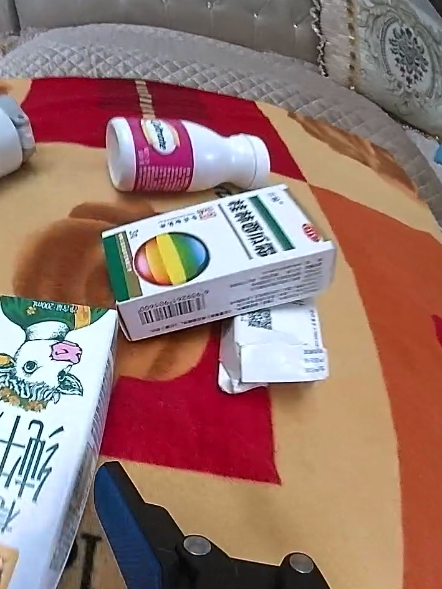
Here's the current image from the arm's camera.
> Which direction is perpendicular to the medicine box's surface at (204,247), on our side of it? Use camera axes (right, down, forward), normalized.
(-0.07, -0.66, -0.74)
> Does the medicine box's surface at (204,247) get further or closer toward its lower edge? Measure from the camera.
Closer.
